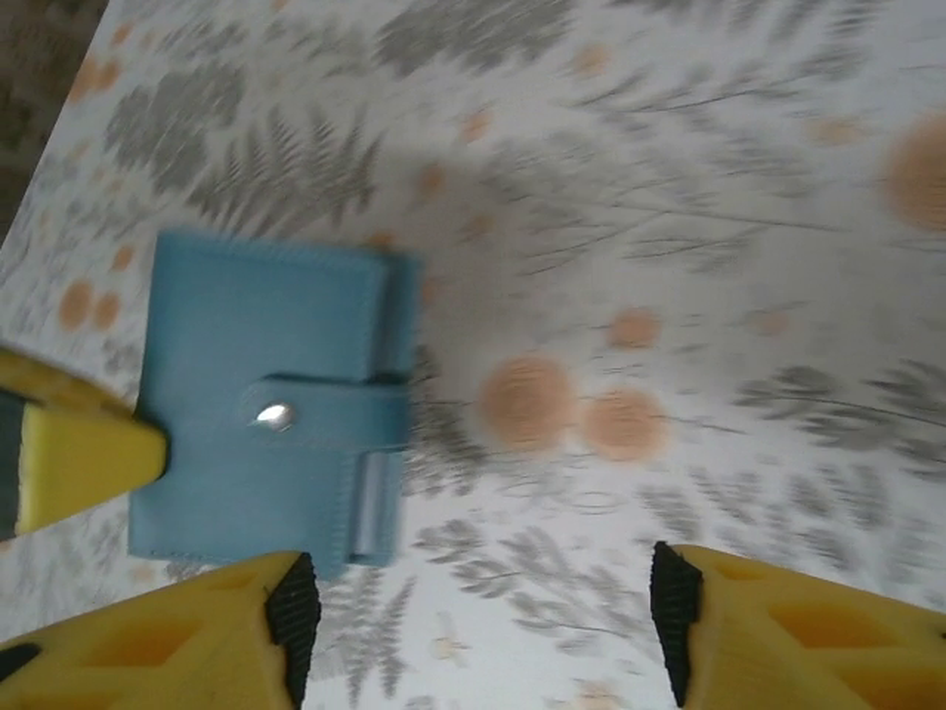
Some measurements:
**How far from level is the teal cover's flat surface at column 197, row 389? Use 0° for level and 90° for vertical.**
31 deg

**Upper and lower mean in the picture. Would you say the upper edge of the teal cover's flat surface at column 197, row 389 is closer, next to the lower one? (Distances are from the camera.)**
yes

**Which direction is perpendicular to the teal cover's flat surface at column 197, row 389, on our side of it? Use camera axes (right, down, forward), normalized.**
x=-0.03, y=0.08, z=-1.00

